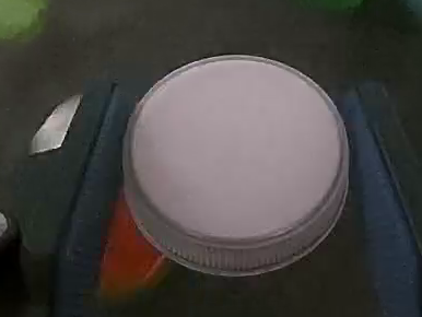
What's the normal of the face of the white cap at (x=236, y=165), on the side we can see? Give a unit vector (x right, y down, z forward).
x=-0.08, y=-0.44, z=-0.89

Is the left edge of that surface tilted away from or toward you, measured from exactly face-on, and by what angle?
away by 3°

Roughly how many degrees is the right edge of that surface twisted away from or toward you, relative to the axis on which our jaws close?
toward by 4°

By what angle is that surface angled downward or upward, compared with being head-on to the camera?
up by 26°

